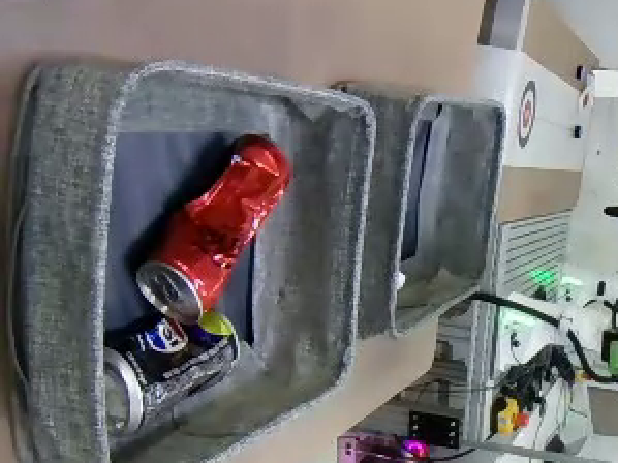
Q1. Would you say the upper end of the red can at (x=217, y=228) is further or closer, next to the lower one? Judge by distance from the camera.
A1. Further.

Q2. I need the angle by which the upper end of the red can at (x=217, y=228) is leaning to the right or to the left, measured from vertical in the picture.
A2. 38° to the right.

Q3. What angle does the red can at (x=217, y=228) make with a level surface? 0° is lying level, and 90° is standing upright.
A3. 3°.

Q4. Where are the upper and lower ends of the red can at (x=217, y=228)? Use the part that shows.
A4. (x=280, y=150) and (x=158, y=309)

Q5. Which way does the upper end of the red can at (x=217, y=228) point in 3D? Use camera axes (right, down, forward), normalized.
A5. x=0.48, y=-0.66, z=0.57

